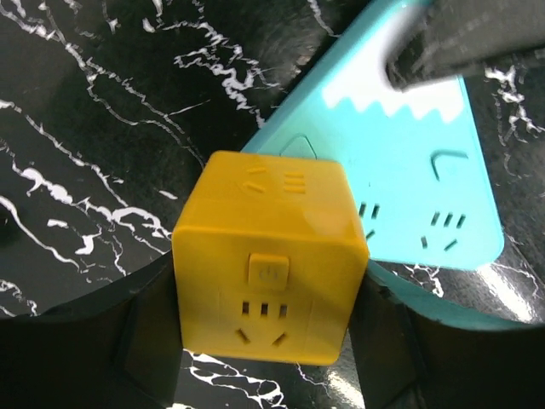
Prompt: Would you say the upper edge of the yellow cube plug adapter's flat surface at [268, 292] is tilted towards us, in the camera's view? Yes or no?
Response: Yes.

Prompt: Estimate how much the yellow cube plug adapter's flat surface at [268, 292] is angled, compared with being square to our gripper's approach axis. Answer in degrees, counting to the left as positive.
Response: 1

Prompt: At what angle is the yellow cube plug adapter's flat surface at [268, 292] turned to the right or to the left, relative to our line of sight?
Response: 3° left.

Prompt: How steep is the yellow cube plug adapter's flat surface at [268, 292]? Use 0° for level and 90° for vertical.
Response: 6°.

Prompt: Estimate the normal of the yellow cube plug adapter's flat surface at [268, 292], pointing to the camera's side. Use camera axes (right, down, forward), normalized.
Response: [-0.03, 0.45, -0.89]

